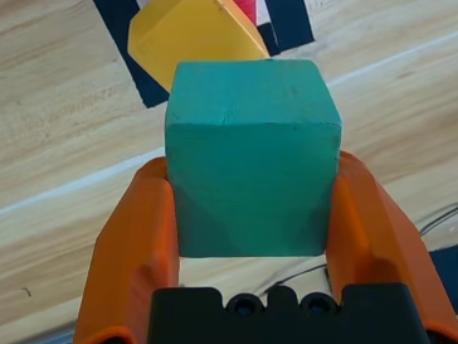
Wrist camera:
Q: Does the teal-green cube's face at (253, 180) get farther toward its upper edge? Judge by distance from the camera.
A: no
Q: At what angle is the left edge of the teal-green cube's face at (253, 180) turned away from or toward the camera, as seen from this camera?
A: toward the camera by 3 deg
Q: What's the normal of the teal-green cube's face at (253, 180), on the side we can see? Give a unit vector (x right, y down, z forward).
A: [0.00, 0.53, -0.85]
